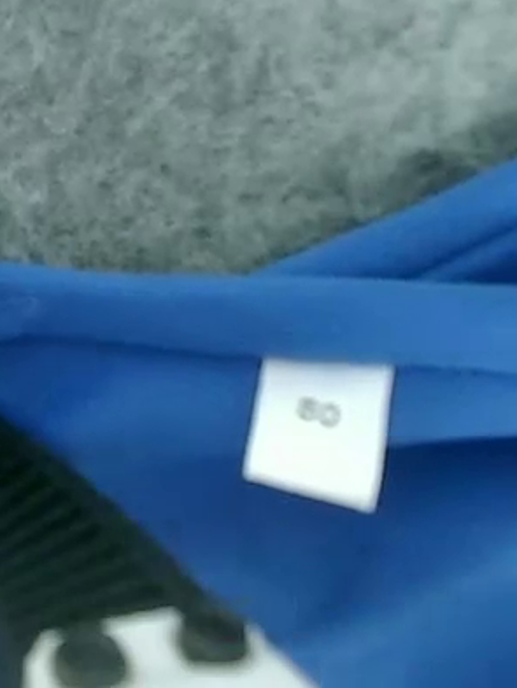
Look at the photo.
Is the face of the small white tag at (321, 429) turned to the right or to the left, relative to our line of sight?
to the right
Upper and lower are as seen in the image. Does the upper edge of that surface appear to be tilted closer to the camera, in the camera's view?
yes
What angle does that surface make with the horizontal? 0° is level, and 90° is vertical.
6°
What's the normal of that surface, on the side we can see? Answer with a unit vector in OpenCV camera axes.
x=0.16, y=0.33, z=-0.93
